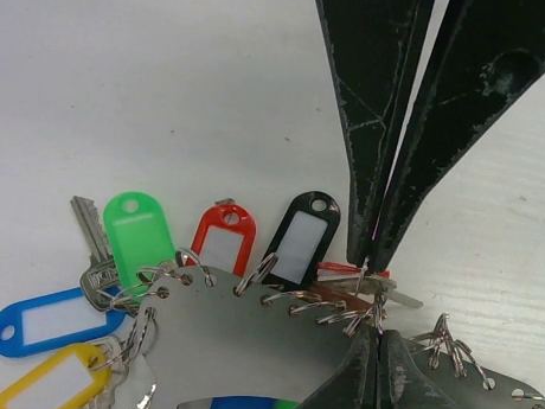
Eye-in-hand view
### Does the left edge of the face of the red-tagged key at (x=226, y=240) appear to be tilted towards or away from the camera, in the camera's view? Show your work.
Normal (right, down, forward): (-0.16, -0.39, -0.91)
Result: away from the camera

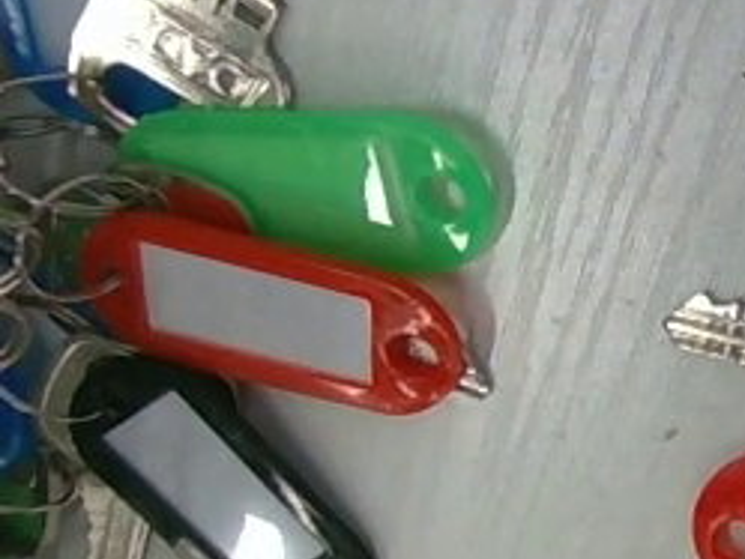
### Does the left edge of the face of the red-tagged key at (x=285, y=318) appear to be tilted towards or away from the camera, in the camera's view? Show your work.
Normal (right, down, forward): (-0.42, 0.44, -0.79)
Result: away from the camera

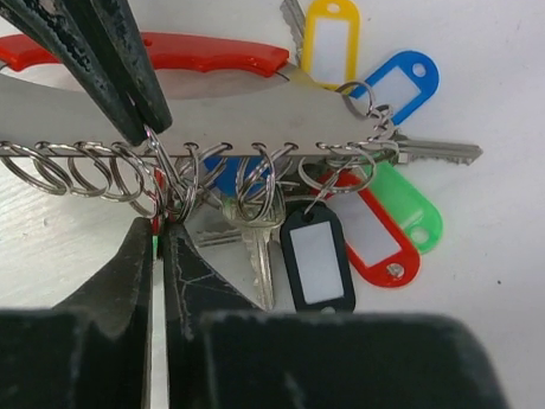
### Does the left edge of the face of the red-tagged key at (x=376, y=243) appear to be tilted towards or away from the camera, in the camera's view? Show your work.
Normal (right, down, forward): (0.09, -0.12, -0.99)
Result: towards the camera

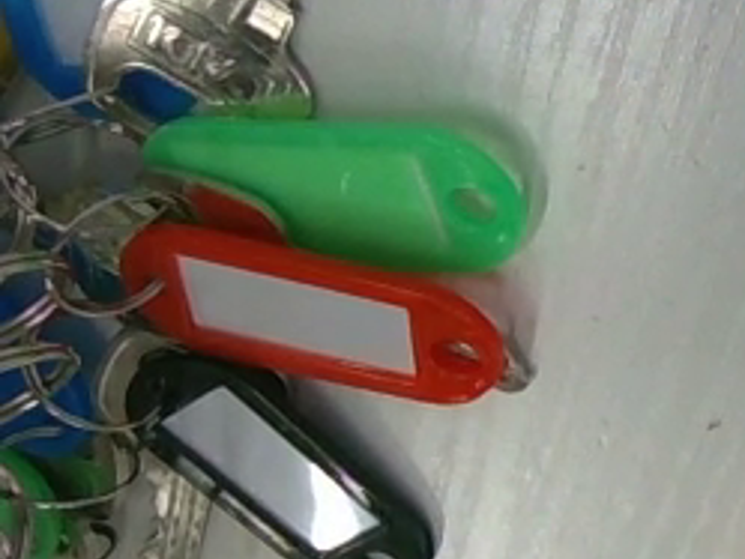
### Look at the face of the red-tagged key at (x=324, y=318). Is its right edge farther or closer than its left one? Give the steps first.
Normal (right, down, forward): (-0.40, 0.62, -0.67)
Result: closer

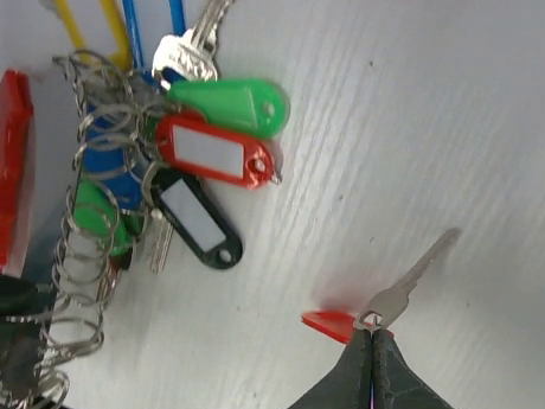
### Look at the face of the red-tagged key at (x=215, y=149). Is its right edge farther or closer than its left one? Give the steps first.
Normal (right, down, forward): (-0.38, 0.39, -0.84)
Result: closer

